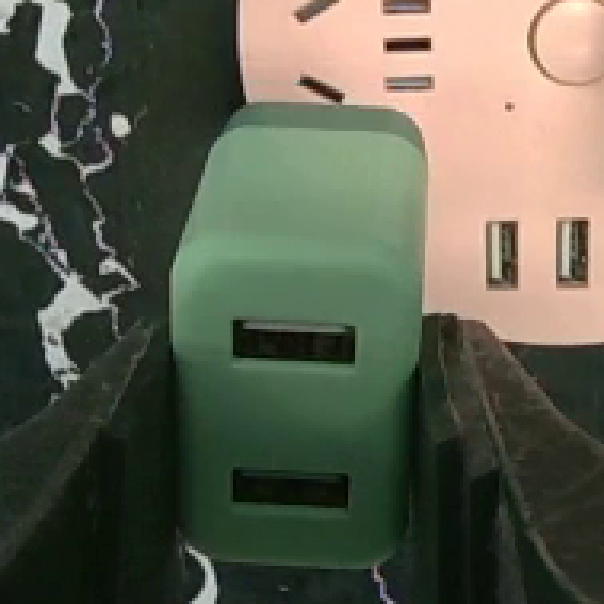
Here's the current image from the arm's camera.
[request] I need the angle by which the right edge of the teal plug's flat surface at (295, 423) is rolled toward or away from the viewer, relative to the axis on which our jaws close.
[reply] 5° toward
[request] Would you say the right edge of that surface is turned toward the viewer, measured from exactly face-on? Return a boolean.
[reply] true
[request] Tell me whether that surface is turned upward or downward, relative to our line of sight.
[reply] down
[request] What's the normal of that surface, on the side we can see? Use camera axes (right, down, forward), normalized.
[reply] x=-0.11, y=0.48, z=-0.87
